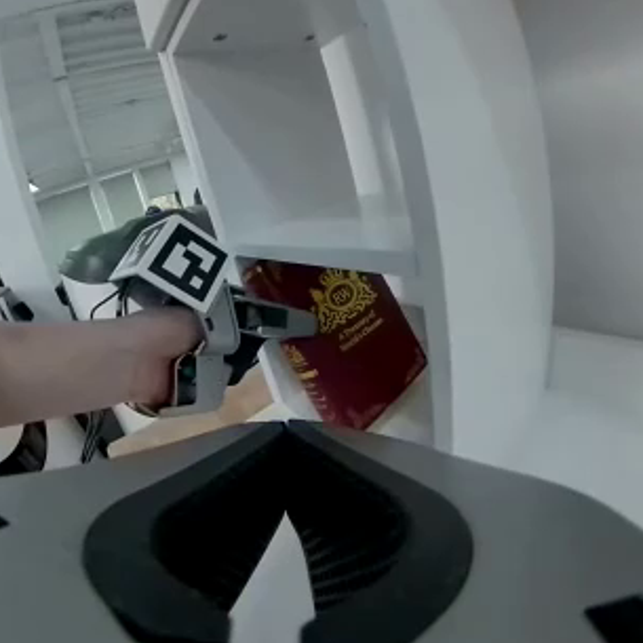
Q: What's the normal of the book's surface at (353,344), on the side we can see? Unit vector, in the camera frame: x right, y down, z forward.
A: (0.49, -0.13, -0.86)
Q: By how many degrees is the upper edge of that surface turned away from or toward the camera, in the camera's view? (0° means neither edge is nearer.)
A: 5° away
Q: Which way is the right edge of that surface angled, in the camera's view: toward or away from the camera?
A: away
